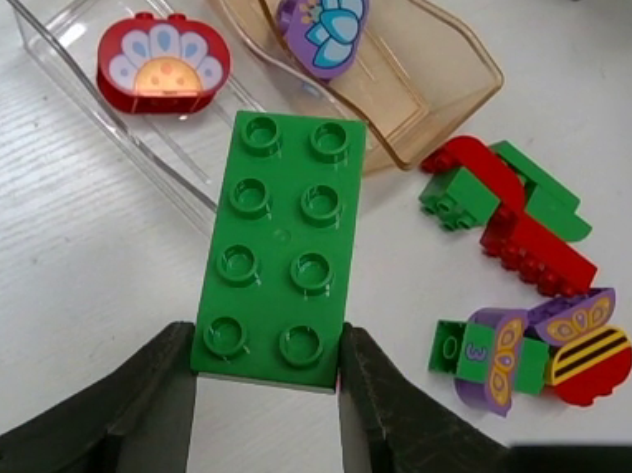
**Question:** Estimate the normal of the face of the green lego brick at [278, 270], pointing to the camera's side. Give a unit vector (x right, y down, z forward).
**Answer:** (-0.02, -0.38, -0.92)

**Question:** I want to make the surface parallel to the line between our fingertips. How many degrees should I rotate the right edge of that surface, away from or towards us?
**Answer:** turn it away from us by 3 degrees

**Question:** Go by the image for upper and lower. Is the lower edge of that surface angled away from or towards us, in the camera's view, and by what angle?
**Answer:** towards us by 20 degrees

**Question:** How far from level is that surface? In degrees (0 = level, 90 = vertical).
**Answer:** 28 degrees

